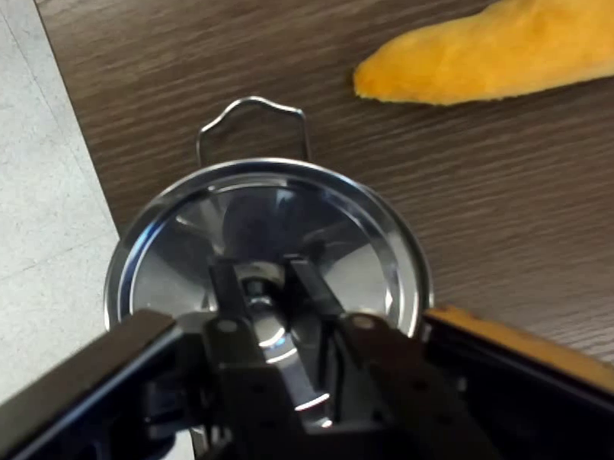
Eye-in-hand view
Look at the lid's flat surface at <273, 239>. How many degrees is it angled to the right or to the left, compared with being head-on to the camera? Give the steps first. Normal (right, down, forward): (0.14, 0.24, -0.96)
Result: right by 5 degrees
